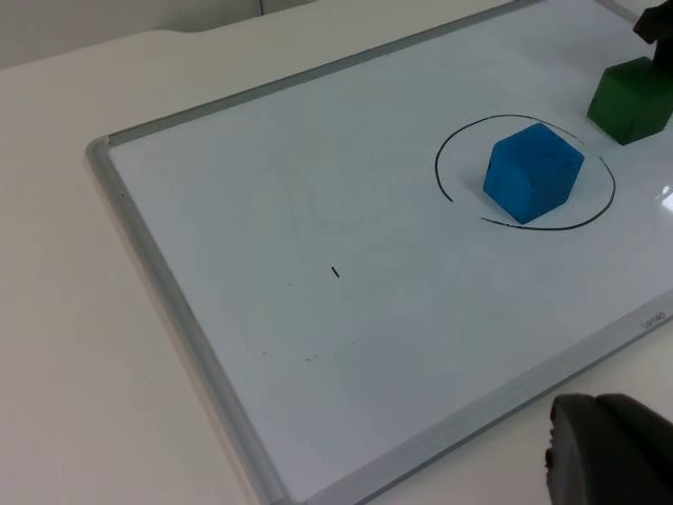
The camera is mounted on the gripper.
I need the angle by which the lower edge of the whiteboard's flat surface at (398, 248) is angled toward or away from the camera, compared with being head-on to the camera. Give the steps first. Normal (right, down, forward): x=-0.01, y=-0.66, z=-0.75
Result: Toward by 41 degrees.
